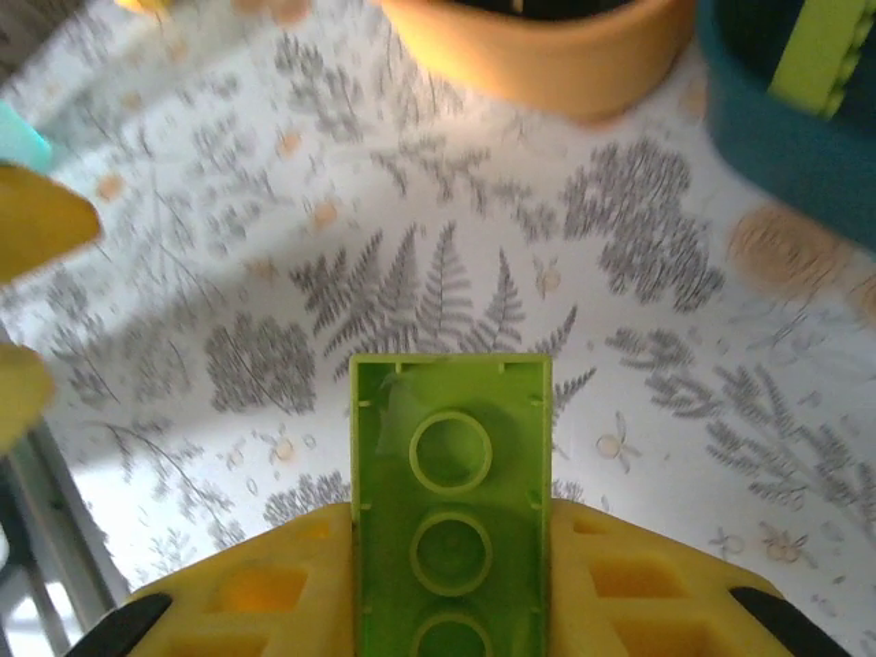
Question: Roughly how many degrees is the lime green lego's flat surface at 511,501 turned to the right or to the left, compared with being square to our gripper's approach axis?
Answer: 2° left.

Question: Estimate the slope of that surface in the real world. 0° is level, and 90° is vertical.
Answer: 22°.

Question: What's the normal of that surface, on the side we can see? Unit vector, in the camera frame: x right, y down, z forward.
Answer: (-0.03, -0.05, -1.00)

